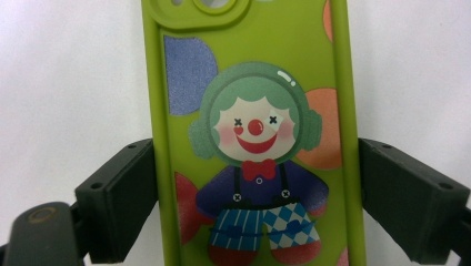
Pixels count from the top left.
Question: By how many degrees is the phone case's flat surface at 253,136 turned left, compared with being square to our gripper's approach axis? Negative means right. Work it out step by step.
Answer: Normal (right, down, forward): x=-0.04, y=0.04, z=-1.00
Fingers: x=0.00, y=-0.30, z=0.95
Result: 2

